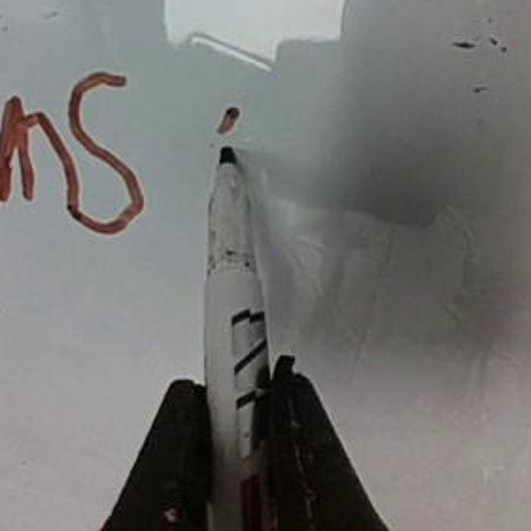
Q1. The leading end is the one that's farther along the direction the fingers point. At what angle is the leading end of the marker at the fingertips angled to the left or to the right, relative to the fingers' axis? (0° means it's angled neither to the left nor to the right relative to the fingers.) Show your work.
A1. Ends: upper (223, 148); lower (245, 530)
Axis, lower to upper (right, down, forward): (-0.08, -0.66, 0.75)
Fingers: (-0.04, -0.68, 0.73)
Result: 2 degrees to the left

